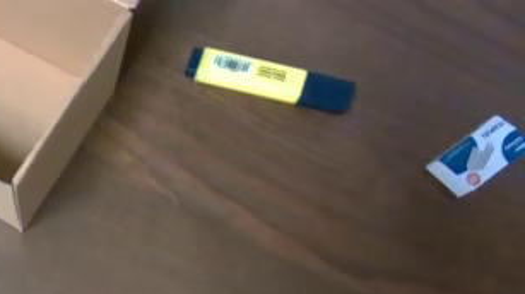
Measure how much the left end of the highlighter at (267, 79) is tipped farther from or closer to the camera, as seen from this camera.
Closer by 7°
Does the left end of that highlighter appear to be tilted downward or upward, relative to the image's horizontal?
Up
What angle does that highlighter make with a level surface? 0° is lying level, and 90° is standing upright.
2°
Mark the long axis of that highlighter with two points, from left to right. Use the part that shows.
(189, 59) and (352, 101)
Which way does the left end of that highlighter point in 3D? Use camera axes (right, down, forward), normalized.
(-0.93, -0.34, -0.15)
